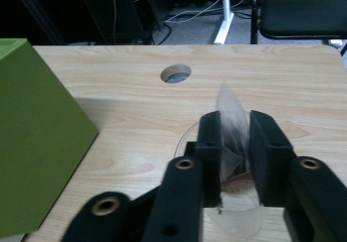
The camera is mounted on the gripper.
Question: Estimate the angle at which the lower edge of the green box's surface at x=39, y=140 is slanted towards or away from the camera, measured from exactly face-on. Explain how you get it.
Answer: Normal (right, down, forward): [0.93, 0.06, -0.37]
Result: away from the camera by 7°

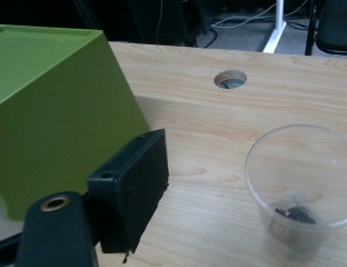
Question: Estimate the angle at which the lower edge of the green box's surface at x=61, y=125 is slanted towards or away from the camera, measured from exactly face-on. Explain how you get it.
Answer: Normal (right, down, forward): [0.87, 0.15, -0.48]
Result: away from the camera by 10°

